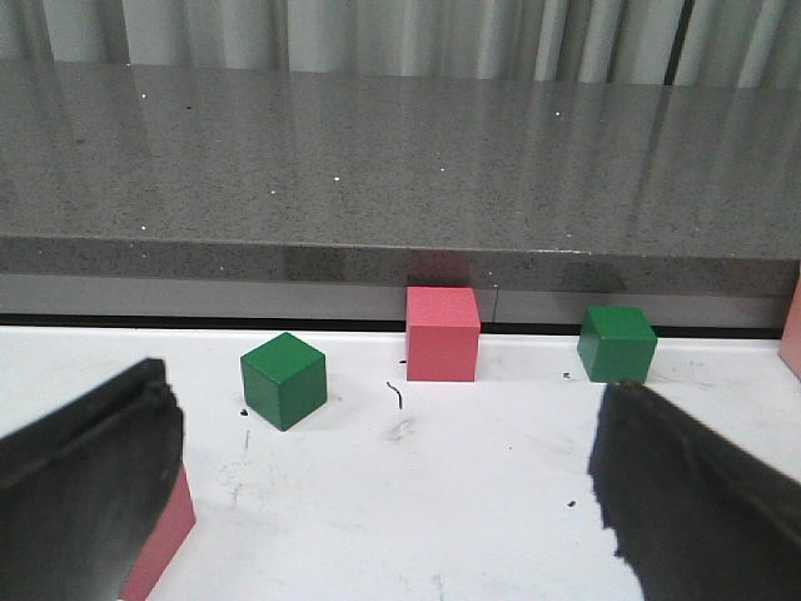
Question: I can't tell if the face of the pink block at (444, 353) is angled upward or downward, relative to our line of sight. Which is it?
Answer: Down

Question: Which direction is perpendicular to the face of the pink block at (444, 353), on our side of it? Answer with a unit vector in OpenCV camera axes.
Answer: (0.00, 0.57, -0.82)

